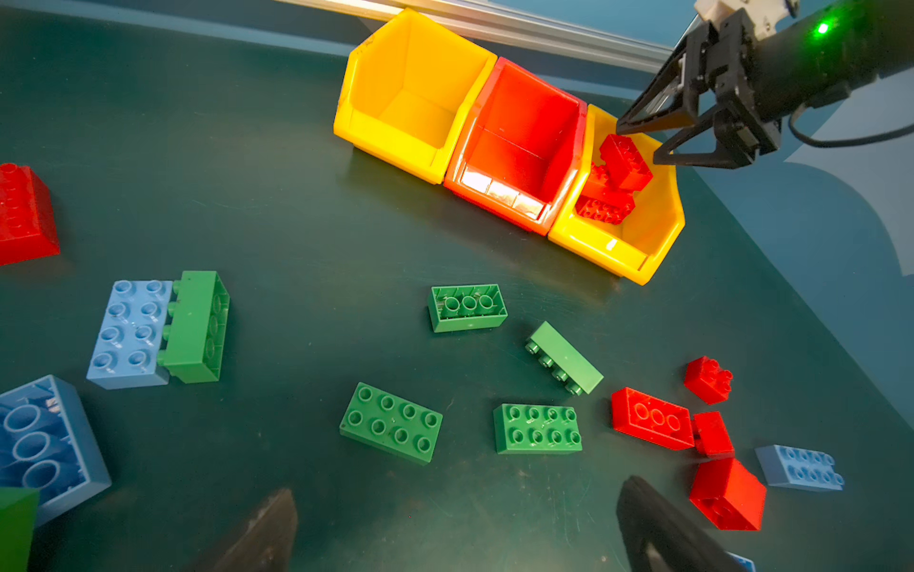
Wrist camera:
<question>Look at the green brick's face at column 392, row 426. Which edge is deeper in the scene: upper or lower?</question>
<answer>Upper</answer>
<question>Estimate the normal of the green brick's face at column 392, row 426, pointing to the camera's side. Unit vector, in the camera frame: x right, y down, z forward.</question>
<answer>(0.29, -0.56, -0.78)</answer>
